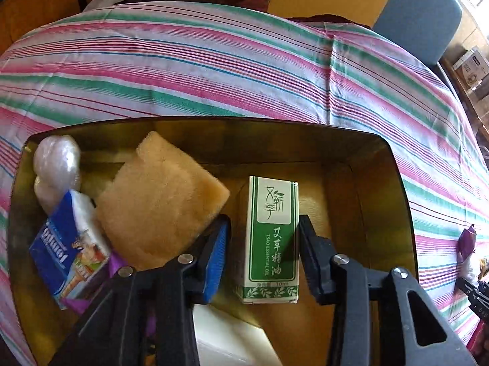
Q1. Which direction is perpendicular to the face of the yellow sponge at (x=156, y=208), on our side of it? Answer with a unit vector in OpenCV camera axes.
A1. (0.20, -0.09, -0.98)

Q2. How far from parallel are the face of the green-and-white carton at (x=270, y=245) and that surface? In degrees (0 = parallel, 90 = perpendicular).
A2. 11 degrees

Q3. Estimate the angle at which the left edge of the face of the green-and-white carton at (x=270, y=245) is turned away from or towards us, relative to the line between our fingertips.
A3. 13 degrees towards us

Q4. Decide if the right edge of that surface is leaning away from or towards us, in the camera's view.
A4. Away from us

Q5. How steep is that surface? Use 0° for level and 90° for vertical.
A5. 1 degree

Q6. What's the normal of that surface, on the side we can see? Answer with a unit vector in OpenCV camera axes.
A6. (0.15, -0.27, -0.95)

